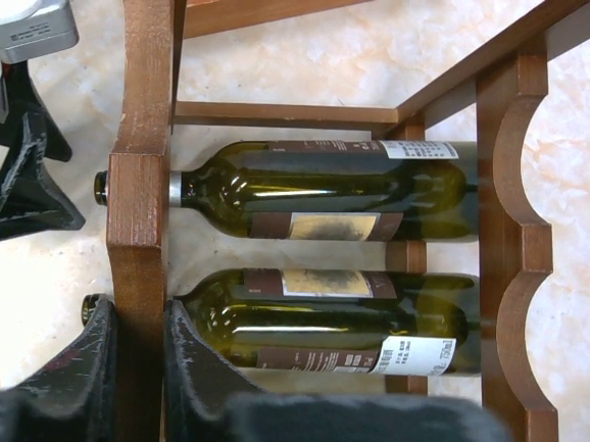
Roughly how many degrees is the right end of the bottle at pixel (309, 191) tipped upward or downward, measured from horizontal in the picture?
downward by 1°
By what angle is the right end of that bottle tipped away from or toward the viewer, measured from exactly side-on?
away from the viewer by 13°
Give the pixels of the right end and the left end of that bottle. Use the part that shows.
(481, 195) and (169, 189)
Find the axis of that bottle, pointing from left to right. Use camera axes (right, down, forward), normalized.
x=0.98, y=0.04, z=0.17
